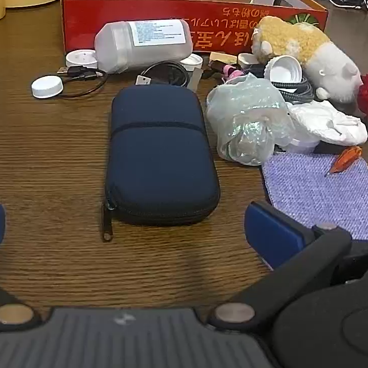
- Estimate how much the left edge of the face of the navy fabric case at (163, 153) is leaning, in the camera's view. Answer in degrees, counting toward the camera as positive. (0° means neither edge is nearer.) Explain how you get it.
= Normal (right, down, forward): [0.12, -0.67, -0.73]
Result: 7
